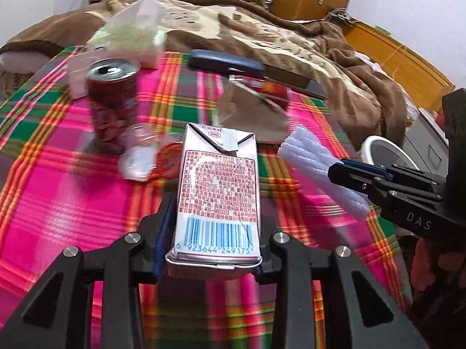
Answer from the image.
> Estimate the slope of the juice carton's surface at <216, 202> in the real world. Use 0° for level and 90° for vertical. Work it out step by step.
Normal (right, down, forward): (0.21, -0.45, -0.87)
Up: (0.28, -0.61, -0.74)
Result: 12 deg
